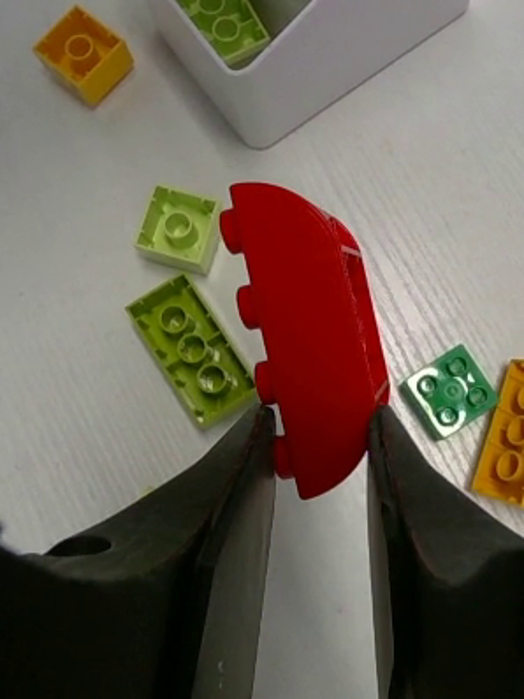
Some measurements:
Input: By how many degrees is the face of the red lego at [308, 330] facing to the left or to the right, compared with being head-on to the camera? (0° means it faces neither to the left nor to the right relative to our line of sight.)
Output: 6 deg to the left
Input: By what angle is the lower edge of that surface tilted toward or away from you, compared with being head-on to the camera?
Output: 0 deg
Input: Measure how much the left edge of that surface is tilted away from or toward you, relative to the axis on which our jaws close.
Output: 3 deg away from me
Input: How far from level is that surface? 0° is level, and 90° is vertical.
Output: 12 deg
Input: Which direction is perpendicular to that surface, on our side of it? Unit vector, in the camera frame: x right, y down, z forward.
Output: (-0.18, 0.03, -0.98)
